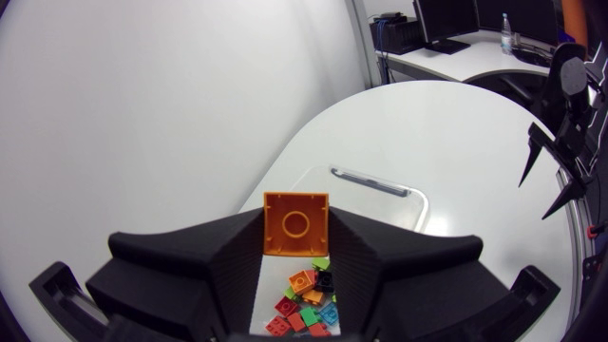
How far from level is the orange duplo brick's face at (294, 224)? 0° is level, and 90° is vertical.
48°
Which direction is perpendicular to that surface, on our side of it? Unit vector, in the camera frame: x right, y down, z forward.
(0.03, -0.04, -1.00)
